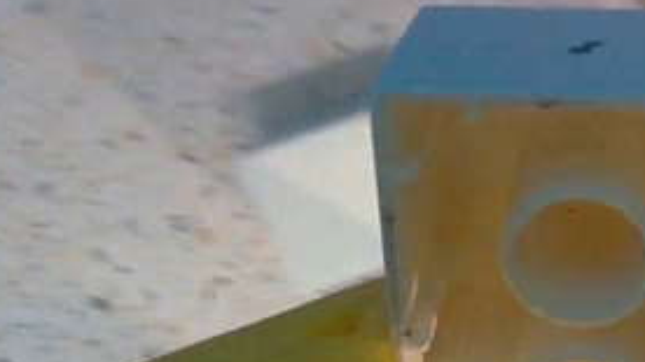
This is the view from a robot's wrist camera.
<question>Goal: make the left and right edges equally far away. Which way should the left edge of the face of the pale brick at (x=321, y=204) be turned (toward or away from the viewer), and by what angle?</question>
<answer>Turn it 16 degrees toward the viewer.</answer>
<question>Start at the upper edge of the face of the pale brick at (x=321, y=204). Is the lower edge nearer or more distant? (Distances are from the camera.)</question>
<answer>More distant.</answer>
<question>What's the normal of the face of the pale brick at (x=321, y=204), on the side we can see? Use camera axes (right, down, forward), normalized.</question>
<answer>[-0.25, 0.37, -0.89]</answer>
